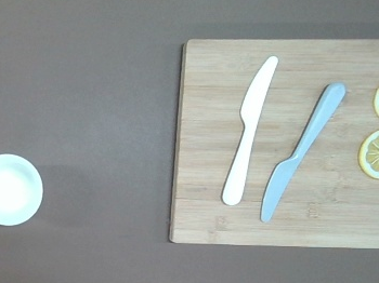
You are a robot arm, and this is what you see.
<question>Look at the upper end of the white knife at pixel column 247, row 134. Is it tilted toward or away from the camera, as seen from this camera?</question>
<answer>away</answer>
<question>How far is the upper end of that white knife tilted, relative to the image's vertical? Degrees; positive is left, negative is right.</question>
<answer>-13</answer>
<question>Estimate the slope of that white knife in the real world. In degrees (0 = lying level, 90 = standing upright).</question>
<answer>0°</answer>
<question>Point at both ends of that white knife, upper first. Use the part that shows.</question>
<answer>column 265, row 56 and column 230, row 205</answer>
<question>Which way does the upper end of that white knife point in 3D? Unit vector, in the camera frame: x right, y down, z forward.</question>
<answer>[0.16, -0.98, 0.13]</answer>
